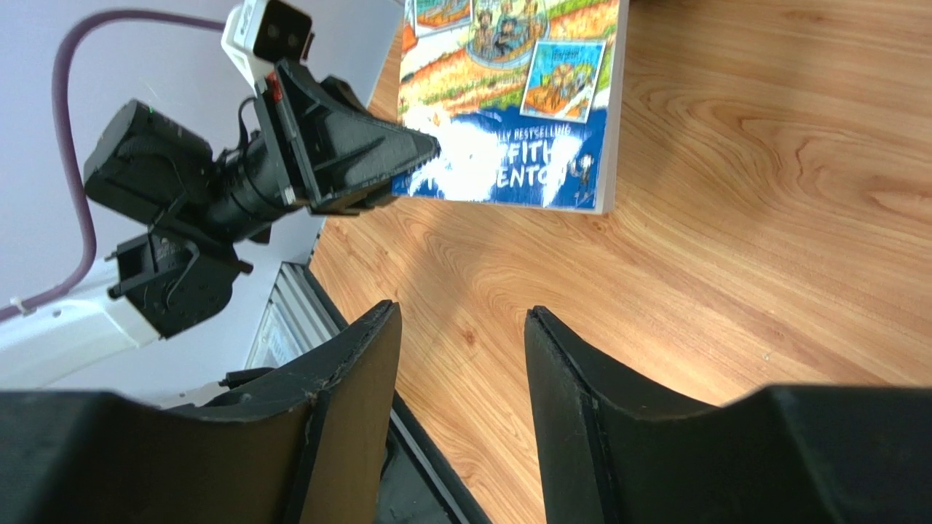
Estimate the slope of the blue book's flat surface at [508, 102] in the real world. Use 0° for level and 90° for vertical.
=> 17°
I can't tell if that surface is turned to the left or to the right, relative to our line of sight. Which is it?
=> left
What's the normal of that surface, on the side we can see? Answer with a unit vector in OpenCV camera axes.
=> [-0.50, 0.00, -0.87]
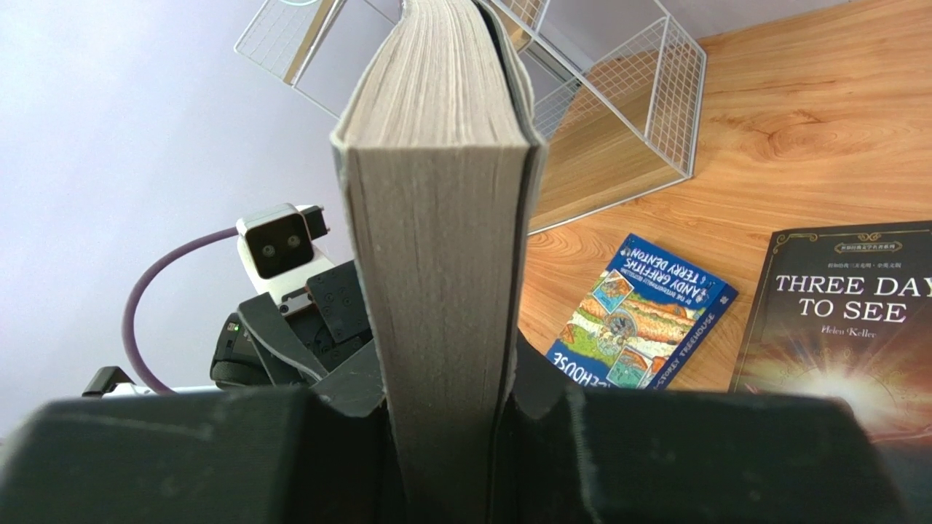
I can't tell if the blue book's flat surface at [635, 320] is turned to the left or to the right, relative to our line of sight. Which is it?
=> left
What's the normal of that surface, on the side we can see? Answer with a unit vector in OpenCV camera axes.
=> [-0.78, -0.42, -0.47]
